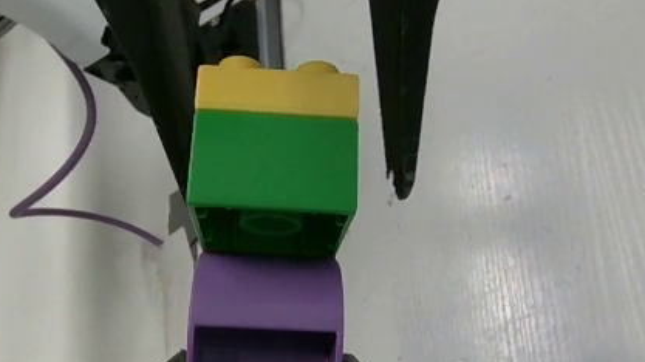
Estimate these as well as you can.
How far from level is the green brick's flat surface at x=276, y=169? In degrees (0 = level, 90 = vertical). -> 39 degrees
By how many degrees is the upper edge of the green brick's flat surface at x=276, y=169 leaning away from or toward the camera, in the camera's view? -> 23 degrees away from the camera
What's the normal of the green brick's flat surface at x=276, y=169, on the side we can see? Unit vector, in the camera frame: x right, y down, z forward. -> x=0.10, y=-0.37, z=-0.92
